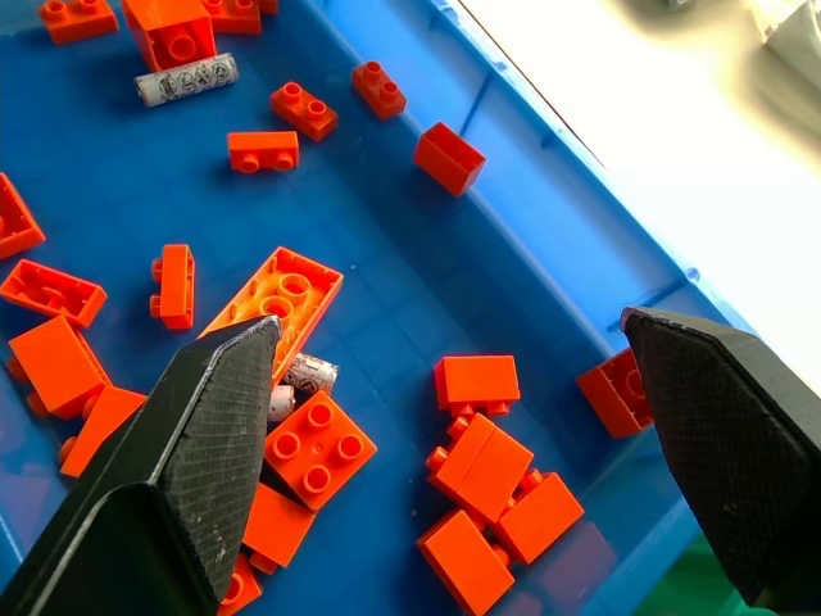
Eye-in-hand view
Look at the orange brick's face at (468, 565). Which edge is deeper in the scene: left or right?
The right edge

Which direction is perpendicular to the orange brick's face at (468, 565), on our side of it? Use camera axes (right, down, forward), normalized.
(0.22, -0.40, -0.89)

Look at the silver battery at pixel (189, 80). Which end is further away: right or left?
The right end

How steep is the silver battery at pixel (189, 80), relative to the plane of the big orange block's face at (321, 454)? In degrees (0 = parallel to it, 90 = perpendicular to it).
3 deg

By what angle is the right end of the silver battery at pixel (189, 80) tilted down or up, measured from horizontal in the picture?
Up by 17 deg

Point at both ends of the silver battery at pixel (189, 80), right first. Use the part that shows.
(236, 66) and (140, 95)

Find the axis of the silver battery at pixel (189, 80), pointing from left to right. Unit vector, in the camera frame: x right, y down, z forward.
(0.80, -0.46, 0.39)

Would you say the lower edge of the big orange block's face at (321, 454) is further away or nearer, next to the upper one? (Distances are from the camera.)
Nearer

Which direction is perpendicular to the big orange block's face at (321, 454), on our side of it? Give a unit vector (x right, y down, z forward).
(0.22, -0.47, -0.85)

